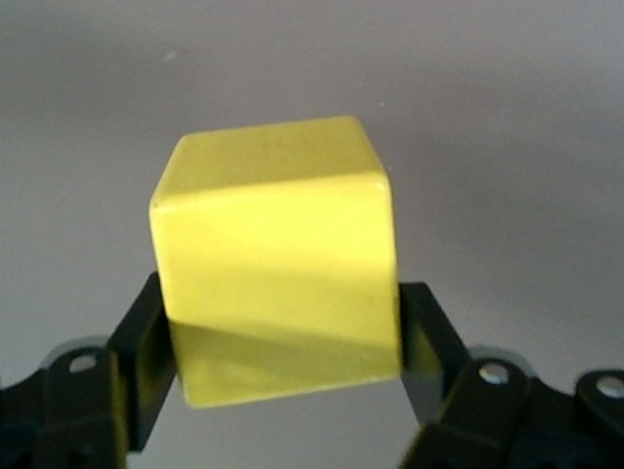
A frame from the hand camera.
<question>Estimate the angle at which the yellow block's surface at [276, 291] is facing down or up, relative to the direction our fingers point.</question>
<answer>2° down.</answer>
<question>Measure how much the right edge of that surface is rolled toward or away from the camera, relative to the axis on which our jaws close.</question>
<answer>4° away.</answer>
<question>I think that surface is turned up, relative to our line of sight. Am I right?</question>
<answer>No.</answer>
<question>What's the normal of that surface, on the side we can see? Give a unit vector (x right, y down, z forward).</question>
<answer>[0.04, 0.39, -0.92]</answer>
